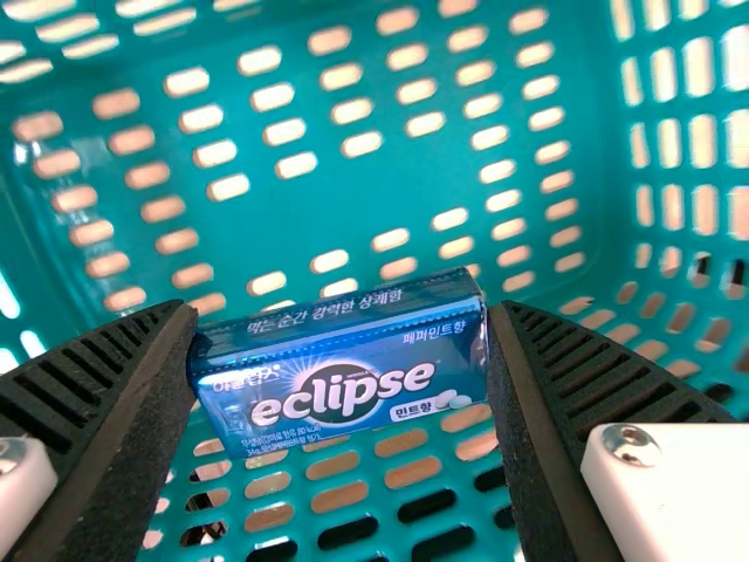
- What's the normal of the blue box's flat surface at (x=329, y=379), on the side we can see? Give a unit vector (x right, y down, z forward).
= x=0.13, y=0.38, z=-0.92
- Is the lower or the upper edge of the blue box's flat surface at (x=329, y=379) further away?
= lower
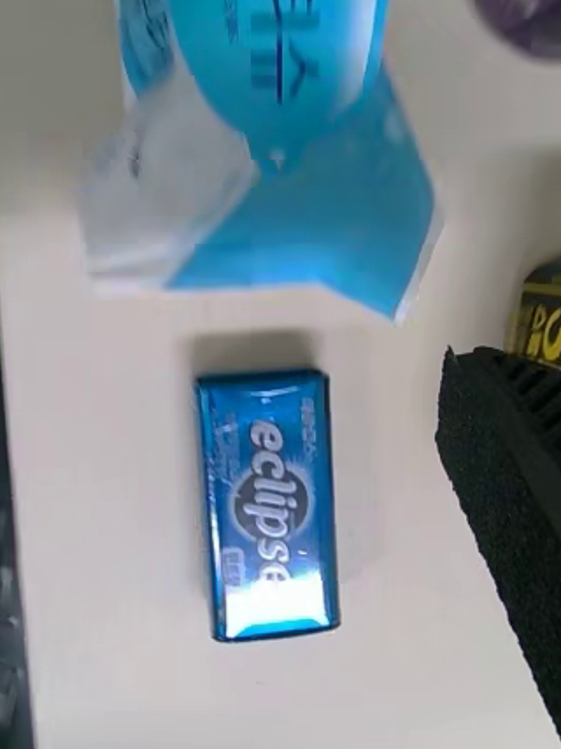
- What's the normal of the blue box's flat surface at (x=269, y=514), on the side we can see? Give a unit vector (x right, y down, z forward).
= x=0.14, y=0.13, z=-0.98
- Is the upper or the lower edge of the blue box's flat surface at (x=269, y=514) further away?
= lower
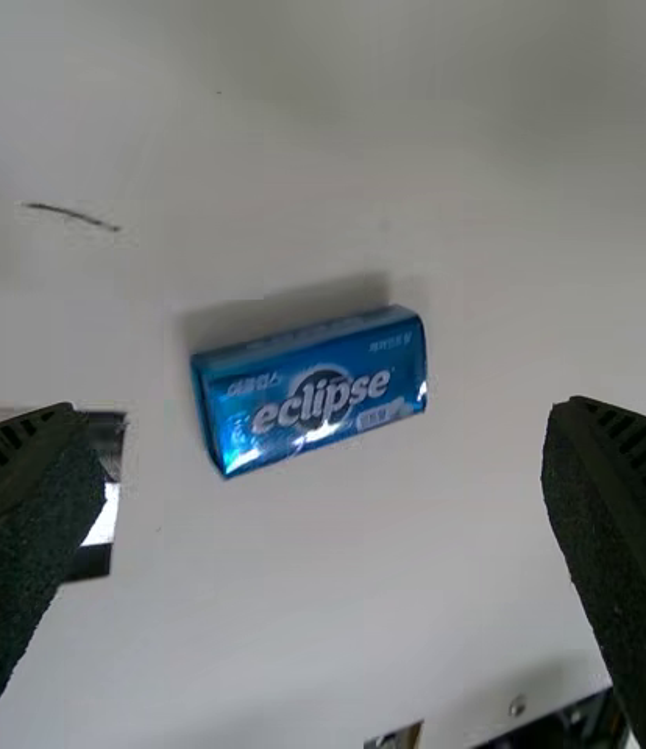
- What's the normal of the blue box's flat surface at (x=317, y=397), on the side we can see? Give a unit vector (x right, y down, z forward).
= x=0.43, y=0.36, z=-0.83
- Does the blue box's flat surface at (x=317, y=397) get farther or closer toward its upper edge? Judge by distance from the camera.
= closer
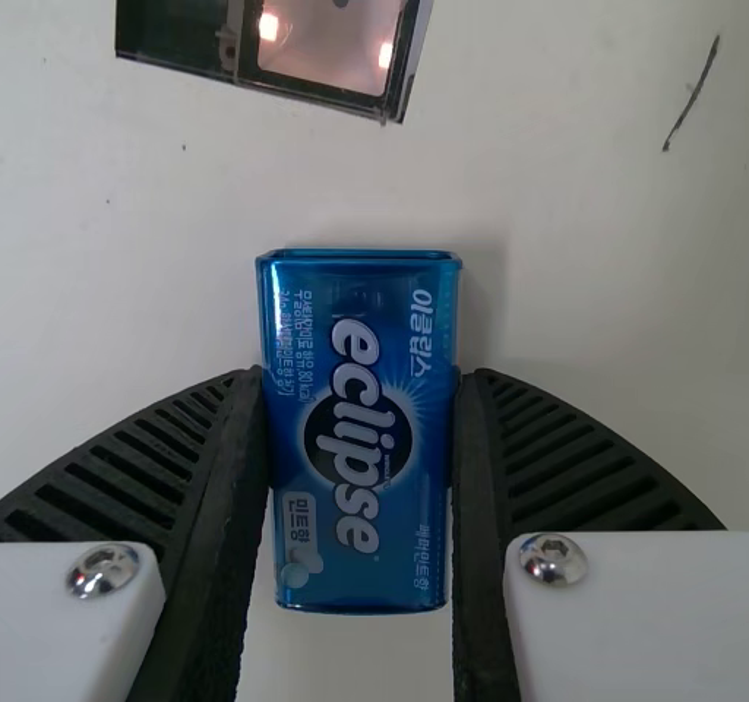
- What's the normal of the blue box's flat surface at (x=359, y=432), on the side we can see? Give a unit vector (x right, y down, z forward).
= x=-0.08, y=0.26, z=-0.96
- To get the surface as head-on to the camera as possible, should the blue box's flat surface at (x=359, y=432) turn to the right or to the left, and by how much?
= turn it right by 7°
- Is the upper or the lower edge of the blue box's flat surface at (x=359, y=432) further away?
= lower
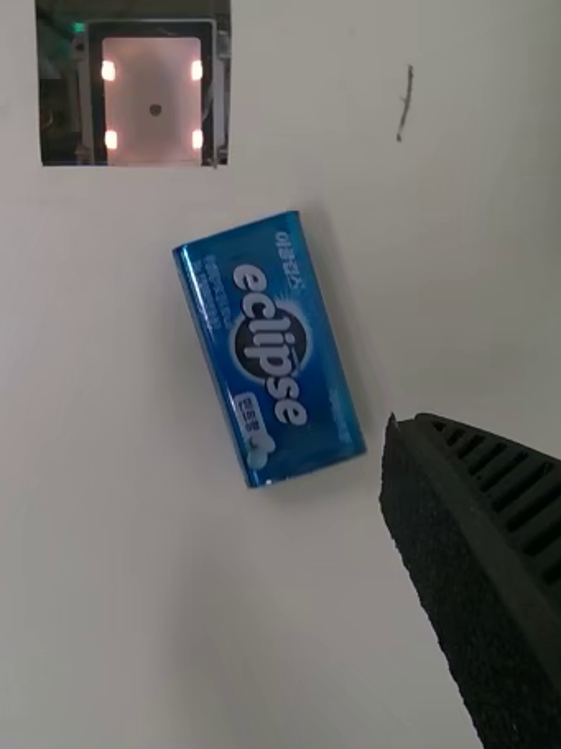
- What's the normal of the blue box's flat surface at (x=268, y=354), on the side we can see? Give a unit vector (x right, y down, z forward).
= x=0.10, y=0.10, z=-0.99
